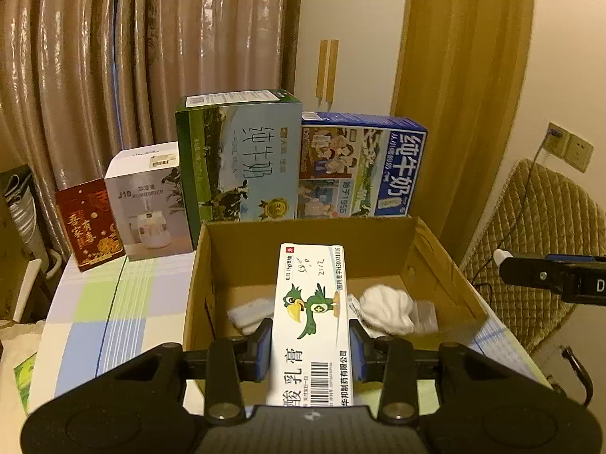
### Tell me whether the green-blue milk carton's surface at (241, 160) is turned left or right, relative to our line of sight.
Right.

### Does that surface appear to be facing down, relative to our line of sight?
Yes.

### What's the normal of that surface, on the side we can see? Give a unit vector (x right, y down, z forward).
[0.33, 0.57, -0.76]

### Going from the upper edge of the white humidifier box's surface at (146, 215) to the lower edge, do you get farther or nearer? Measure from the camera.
Farther.

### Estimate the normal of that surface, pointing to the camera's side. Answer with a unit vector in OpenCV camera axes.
[0.32, 0.56, -0.76]

